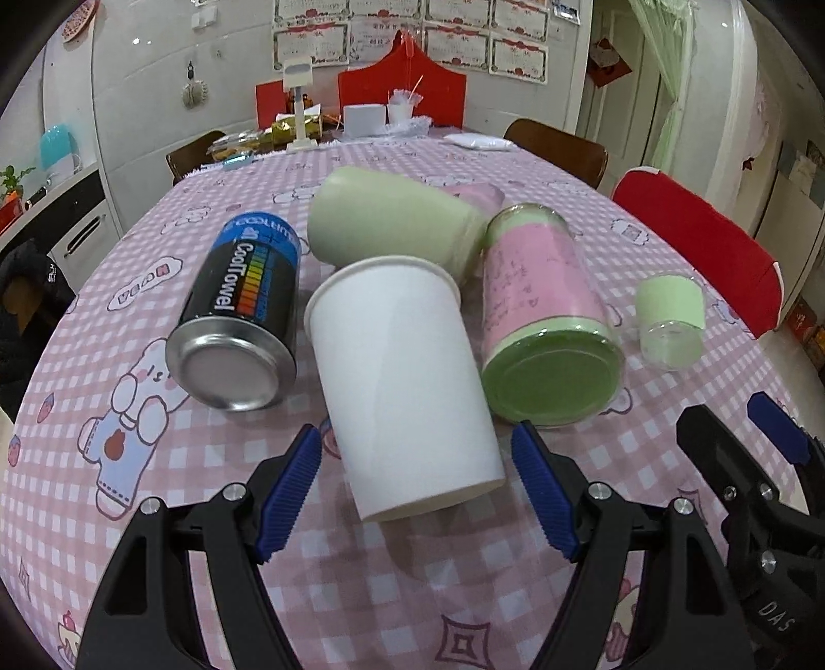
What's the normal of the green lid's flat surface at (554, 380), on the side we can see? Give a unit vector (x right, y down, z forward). [-0.16, 0.64, -0.75]
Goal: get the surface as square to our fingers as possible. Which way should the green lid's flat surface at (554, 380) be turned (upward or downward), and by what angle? Turn it 27° upward
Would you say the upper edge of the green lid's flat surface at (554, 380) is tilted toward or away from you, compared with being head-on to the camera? Toward me
